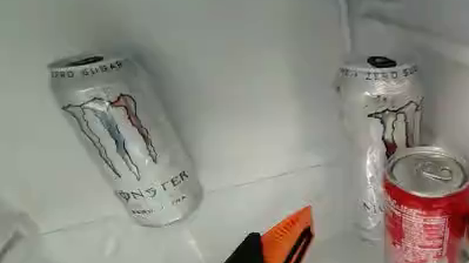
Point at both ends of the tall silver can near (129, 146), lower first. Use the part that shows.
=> (174, 222) and (80, 55)
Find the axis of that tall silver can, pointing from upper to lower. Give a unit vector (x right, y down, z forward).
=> x=0.26, y=0.89, z=0.38
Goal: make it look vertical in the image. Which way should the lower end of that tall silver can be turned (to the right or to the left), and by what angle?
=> Turn it left by 29°.
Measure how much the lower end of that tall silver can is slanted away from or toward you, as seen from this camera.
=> Away by 21°.
